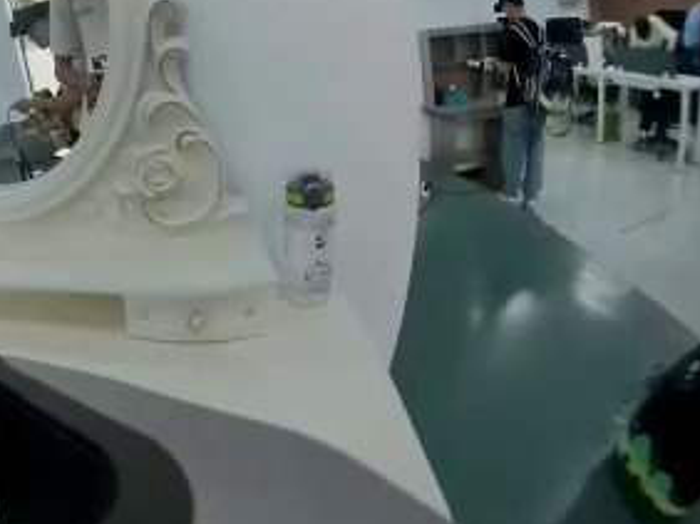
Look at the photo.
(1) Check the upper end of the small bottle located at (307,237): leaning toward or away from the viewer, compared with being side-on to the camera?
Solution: Toward the viewer.
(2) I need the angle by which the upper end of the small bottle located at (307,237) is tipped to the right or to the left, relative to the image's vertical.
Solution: 5° to the right.
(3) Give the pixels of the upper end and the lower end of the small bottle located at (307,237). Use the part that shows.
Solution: (310,172) and (299,302)
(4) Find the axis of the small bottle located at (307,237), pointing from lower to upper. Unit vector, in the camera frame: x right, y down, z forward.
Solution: [0.13, -0.92, -0.37]
